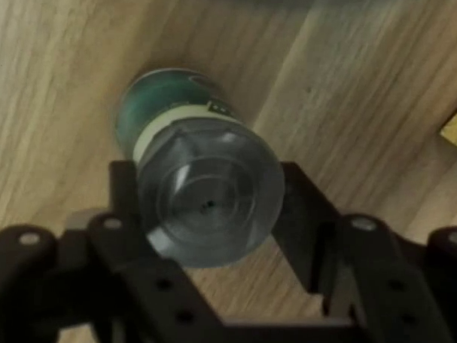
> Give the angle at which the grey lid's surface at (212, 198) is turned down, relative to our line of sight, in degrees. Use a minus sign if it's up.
27
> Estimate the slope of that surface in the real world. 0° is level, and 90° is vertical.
4 degrees
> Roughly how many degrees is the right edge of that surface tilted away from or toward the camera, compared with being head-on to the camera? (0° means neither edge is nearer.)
away by 17 degrees
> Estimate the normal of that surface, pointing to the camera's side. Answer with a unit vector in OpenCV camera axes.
(0.29, 0.39, -0.87)
